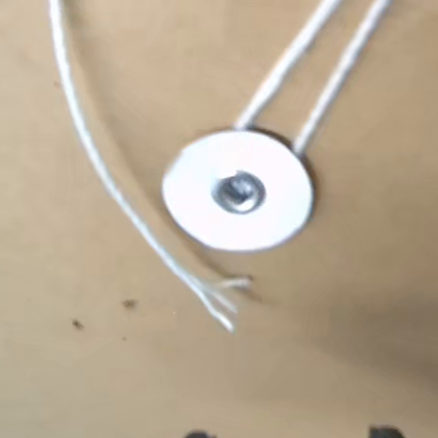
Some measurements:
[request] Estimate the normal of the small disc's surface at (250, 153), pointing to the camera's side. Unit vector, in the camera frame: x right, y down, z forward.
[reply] [-0.10, 0.73, -0.68]
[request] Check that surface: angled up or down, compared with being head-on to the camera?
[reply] Down
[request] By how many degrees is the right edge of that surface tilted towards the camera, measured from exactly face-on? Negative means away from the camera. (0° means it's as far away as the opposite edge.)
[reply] 5
